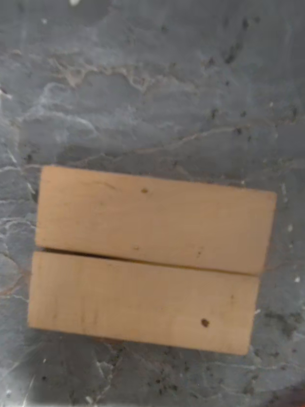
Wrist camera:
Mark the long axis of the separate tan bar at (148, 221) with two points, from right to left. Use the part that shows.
(270, 236) and (38, 207)
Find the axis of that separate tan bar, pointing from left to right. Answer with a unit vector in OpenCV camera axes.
(0.99, 0.13, 0.10)
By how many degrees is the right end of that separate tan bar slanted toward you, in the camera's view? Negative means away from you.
-6
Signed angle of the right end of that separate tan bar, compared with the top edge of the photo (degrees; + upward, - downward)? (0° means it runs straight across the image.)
-7
